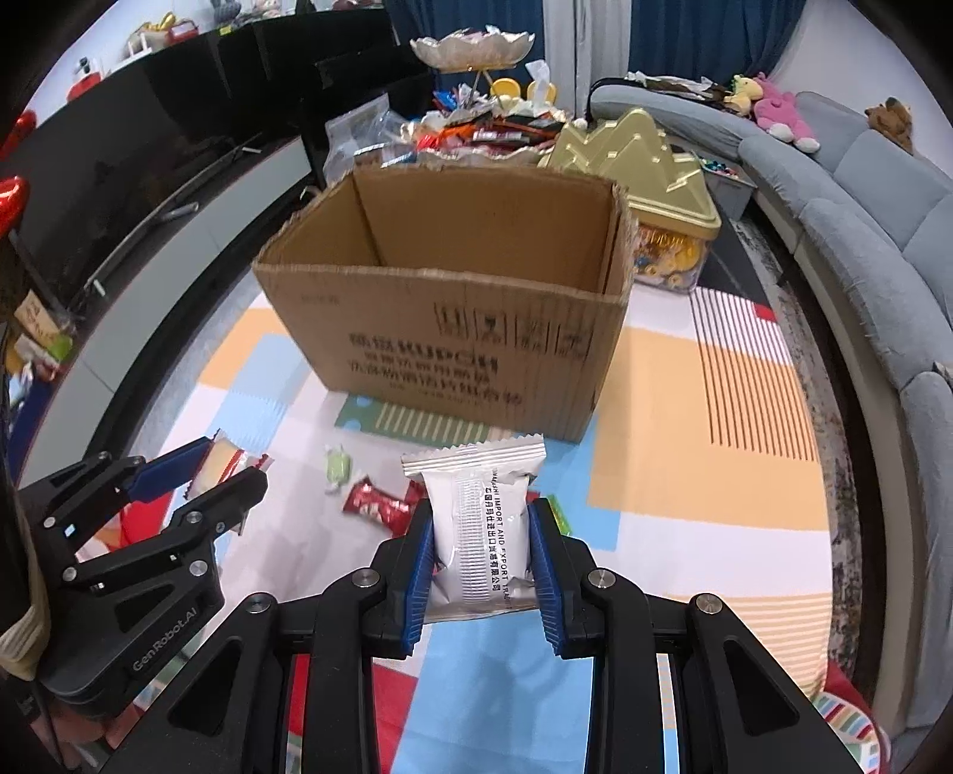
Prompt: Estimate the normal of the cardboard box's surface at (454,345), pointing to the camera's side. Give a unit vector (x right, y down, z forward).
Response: x=-0.29, y=0.81, z=-0.51

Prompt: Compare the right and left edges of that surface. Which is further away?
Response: Left

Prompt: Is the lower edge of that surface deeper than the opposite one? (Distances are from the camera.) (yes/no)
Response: Yes

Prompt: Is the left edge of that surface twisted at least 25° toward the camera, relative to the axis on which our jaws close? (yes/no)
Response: No

